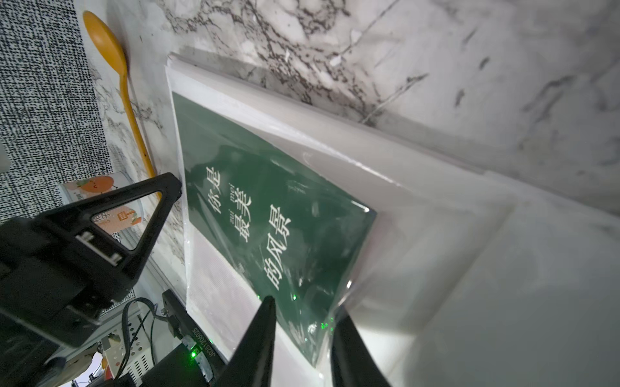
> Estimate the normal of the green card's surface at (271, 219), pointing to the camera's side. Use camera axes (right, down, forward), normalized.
[-0.56, 0.28, -0.78]
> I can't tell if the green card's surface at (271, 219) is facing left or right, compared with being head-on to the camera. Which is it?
Left
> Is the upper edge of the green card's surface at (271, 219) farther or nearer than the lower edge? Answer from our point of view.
Nearer
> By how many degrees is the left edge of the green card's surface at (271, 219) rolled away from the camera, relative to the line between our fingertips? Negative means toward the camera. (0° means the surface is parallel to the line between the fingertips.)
36
